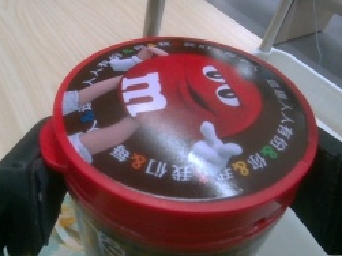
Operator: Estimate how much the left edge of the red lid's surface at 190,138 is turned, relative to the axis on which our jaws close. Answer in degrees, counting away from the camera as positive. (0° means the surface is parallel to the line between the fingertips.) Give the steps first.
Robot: Normal (right, down, forward): (0.11, -0.67, -0.73)
Line between the fingertips: (1.00, 0.00, 0.10)
Result: -2
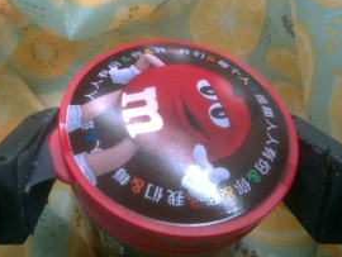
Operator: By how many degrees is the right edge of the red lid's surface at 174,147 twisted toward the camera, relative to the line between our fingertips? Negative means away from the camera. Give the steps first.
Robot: Normal (right, down, forward): (0.15, -0.54, -0.83)
Line between the fingertips: (0.99, 0.00, 0.14)
Result: -2
